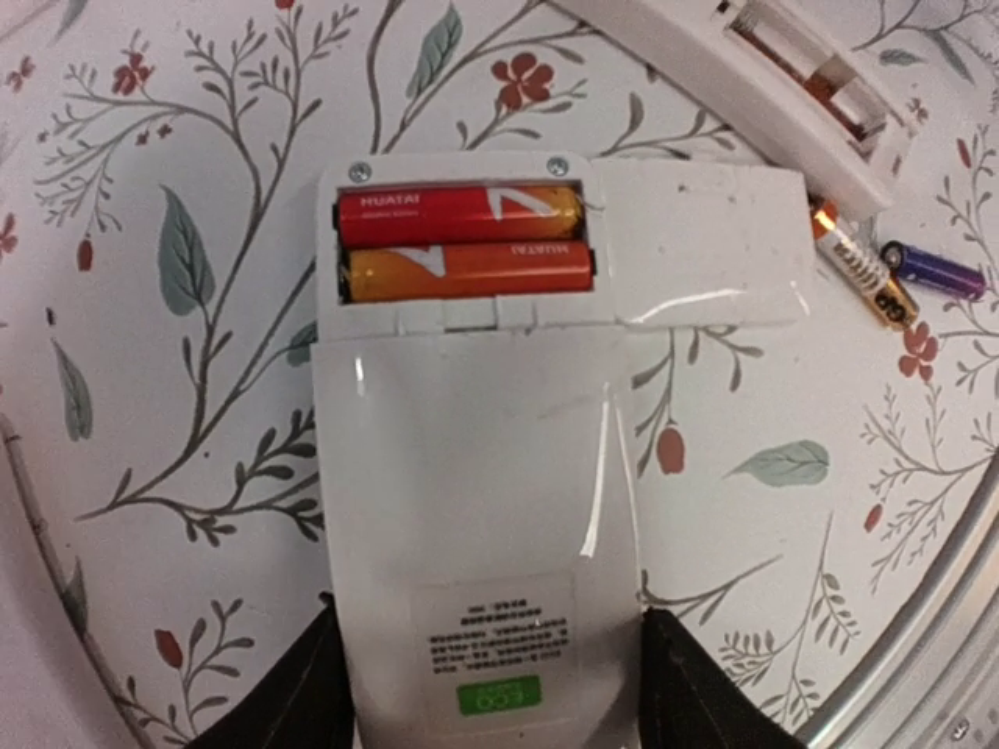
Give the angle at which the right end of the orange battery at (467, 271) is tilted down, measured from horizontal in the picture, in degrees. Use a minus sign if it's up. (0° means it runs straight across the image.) -3
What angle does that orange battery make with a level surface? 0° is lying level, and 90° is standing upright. 4°
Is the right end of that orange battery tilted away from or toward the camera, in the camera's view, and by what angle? away from the camera by 7°
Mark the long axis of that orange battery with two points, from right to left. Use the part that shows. (591, 267) and (343, 278)
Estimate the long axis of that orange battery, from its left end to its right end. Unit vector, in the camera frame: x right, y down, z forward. (0.98, -0.07, 0.16)
